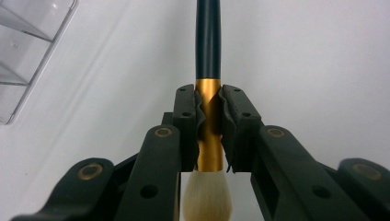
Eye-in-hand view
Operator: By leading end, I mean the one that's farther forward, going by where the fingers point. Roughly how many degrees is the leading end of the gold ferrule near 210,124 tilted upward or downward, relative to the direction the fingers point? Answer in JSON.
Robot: {"direction": "up", "degrees": 74}
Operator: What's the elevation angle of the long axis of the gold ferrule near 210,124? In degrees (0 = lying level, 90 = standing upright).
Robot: 1°.
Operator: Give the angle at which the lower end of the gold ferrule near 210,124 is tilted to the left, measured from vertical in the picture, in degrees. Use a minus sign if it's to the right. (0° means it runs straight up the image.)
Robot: 1
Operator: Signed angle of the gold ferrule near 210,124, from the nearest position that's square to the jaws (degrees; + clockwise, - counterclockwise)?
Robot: 1
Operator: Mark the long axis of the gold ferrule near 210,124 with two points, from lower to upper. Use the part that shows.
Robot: 210,171 and 211,78
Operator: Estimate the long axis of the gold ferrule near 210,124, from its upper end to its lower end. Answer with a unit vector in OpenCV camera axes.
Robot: (-0.01, 1.00, 0.03)
